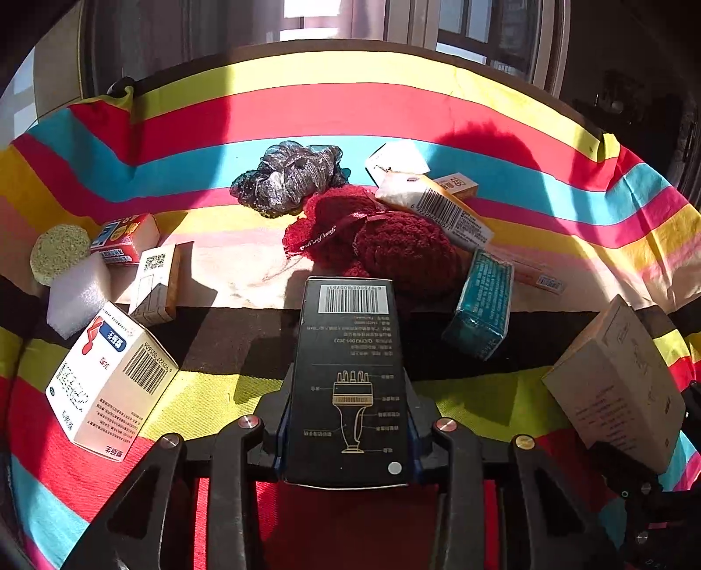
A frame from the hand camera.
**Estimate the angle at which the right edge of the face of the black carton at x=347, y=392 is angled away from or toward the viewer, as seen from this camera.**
Away by 1 deg

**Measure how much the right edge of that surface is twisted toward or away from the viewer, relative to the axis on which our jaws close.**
0 deg

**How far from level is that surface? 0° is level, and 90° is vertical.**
3 deg

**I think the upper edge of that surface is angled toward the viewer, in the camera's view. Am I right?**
No

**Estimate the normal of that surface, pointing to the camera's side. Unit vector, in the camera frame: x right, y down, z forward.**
(0.02, -0.68, -0.73)

